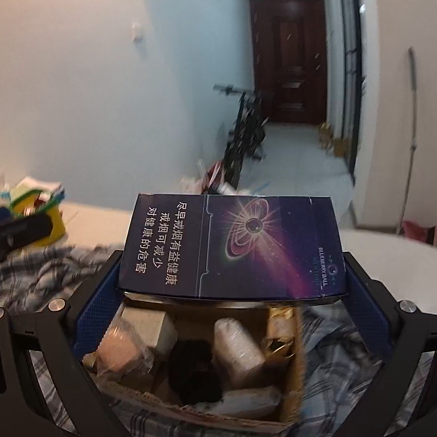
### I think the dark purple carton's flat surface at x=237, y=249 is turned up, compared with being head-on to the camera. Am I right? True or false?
true

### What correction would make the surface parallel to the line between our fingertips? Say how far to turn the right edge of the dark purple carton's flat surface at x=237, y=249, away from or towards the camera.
turn it 1° away from the camera

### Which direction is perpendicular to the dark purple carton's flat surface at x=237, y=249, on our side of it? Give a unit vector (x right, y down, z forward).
x=-0.05, y=-0.50, z=-0.86

